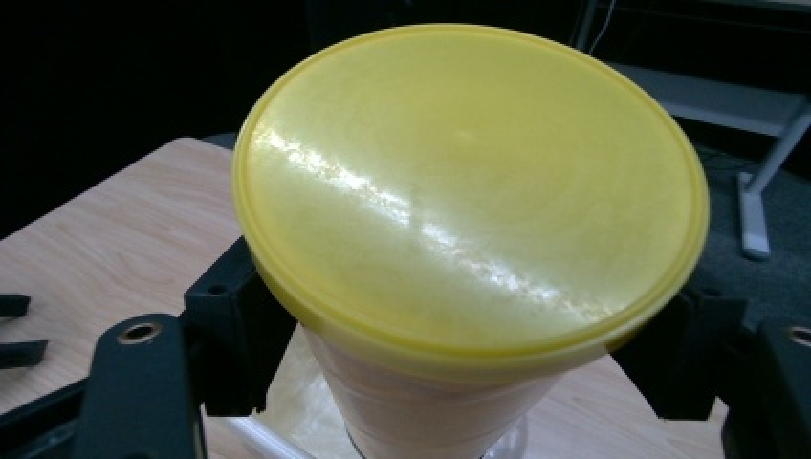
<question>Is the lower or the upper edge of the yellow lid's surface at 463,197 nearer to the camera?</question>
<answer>Lower.</answer>
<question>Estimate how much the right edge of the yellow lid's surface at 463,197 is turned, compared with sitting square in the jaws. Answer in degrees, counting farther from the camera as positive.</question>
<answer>0</answer>
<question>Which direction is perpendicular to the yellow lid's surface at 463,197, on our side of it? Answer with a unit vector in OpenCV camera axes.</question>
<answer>x=0.01, y=-0.58, z=-0.82</answer>
